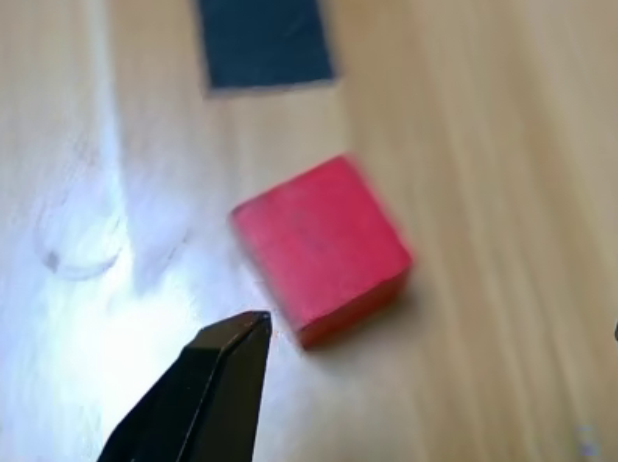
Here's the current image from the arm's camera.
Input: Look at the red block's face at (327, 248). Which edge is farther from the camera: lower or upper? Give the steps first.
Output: Normal (right, down, forward): (-0.02, -0.38, -0.93)
Result: upper
